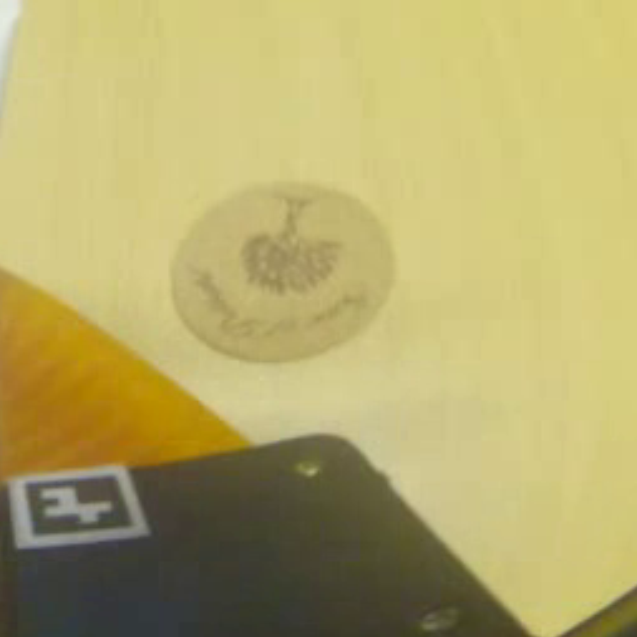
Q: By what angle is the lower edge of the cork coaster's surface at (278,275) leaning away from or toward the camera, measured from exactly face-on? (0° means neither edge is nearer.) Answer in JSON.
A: {"direction": "toward", "degrees": 22}
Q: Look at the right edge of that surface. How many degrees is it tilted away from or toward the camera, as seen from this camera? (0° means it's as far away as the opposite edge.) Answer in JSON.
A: {"direction": "away", "degrees": 6}
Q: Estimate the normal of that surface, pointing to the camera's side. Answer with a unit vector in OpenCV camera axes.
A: (0.14, -0.32, -0.94)
